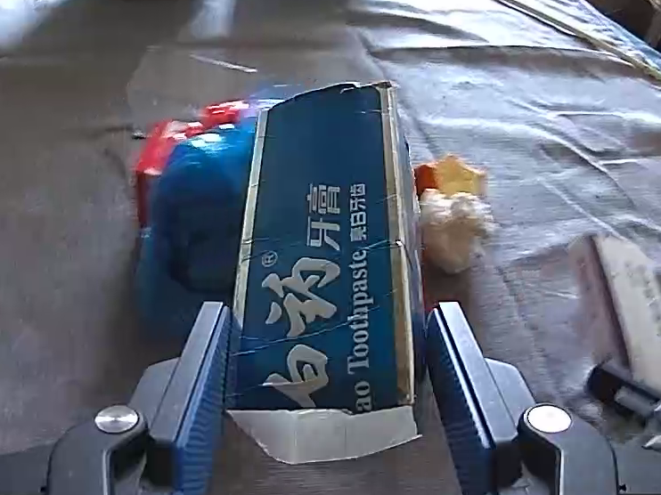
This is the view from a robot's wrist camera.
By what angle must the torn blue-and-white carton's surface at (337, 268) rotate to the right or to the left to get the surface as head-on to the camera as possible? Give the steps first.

Normal (right, down, forward): x=-0.18, y=-0.48, z=-0.86
Result: Turn it 11 deg right.

